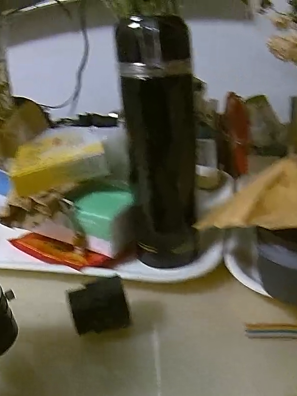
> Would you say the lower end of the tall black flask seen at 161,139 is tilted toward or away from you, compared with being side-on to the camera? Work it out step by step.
Ends: lower 167,267; upper 149,15
Axis, upper to lower (right, down, forward): (0.06, 0.89, 0.44)
Result: Away
